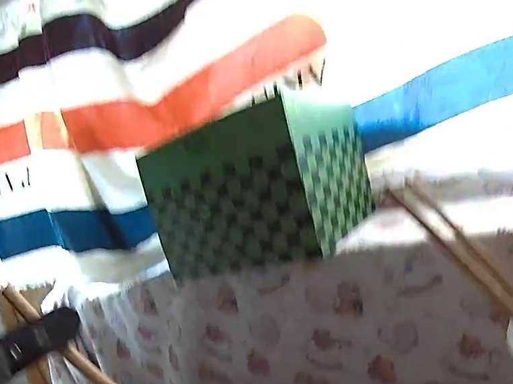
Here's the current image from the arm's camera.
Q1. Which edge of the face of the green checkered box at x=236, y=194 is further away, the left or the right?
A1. the left edge

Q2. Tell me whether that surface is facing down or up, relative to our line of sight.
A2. down

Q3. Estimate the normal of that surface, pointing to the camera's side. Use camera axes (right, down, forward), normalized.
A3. x=-0.54, y=0.24, z=-0.81

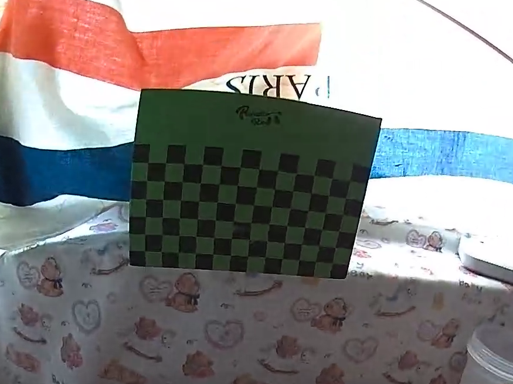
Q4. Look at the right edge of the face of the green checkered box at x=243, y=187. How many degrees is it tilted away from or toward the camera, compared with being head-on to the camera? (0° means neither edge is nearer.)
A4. 0 degrees

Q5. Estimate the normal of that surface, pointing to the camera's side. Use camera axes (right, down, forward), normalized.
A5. x=0.03, y=0.19, z=-0.98

